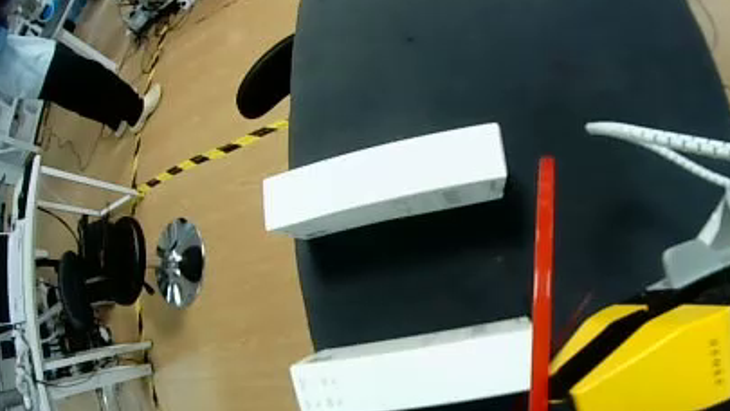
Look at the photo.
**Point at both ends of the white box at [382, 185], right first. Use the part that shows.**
[505, 161] and [263, 217]

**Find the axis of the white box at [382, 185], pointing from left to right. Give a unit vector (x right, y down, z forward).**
[0.95, -0.20, -0.24]

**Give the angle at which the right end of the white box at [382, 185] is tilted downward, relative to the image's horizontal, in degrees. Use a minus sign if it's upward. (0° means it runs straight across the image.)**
-13

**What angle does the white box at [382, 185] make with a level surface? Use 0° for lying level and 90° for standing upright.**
3°

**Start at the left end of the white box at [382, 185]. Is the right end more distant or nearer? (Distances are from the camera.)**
nearer

